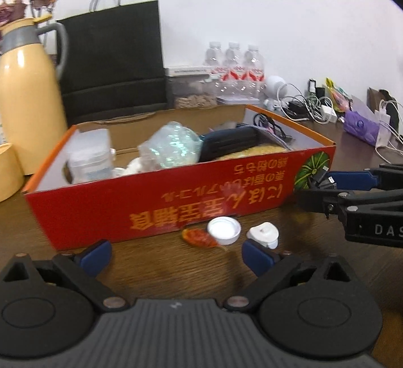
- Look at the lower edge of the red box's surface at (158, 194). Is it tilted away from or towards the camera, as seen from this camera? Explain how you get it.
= Normal (right, down, forward): (0.32, 0.54, -0.78)
Result: away
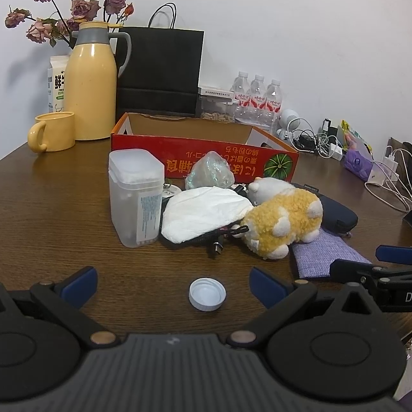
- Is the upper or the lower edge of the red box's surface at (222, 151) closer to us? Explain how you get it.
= Normal (right, down, forward): (0.19, 0.54, -0.82)
Result: upper
